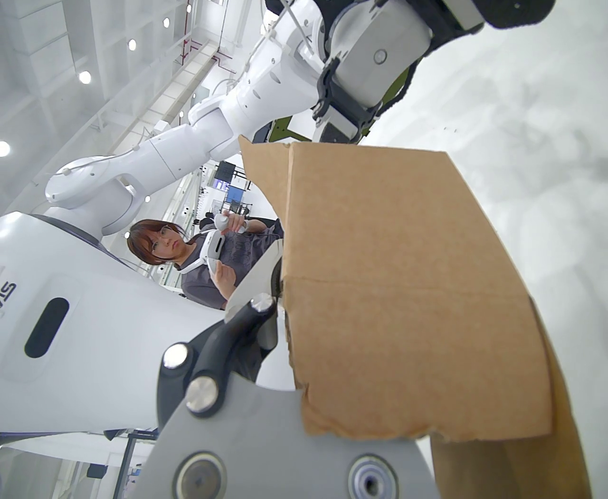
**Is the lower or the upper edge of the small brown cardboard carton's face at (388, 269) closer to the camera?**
the lower edge

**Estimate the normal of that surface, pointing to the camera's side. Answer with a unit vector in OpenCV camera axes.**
x=0.06, y=-0.57, z=-0.82

